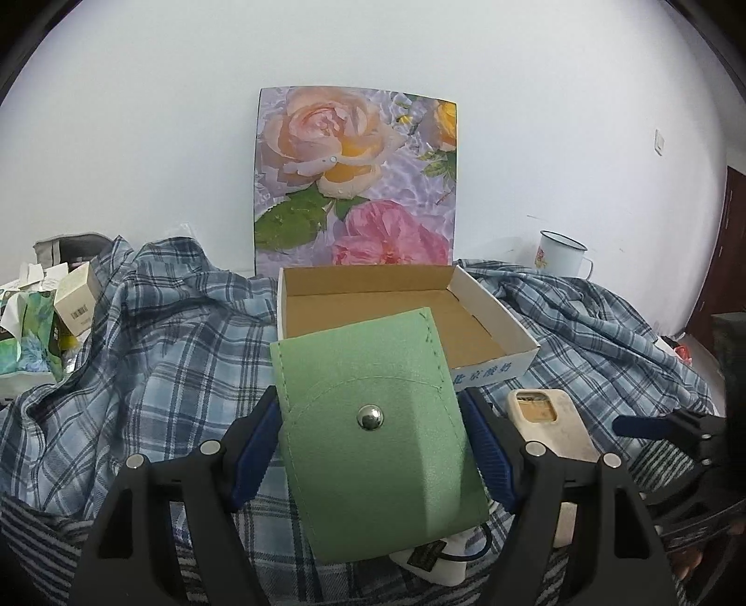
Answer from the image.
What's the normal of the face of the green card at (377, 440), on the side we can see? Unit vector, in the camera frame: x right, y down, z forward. (-0.02, -0.36, -0.93)
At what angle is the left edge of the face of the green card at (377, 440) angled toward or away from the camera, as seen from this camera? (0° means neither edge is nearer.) 0 degrees.
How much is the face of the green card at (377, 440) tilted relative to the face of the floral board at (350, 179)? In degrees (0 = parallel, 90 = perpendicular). 45 degrees.
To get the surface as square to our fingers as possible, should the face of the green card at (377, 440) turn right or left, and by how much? Turn it 2 degrees right.
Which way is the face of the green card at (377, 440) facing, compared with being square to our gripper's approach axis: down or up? Up.
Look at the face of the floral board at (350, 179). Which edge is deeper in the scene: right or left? The right edge.
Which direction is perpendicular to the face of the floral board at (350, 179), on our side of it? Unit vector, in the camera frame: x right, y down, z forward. (0.23, 0.36, -0.90)
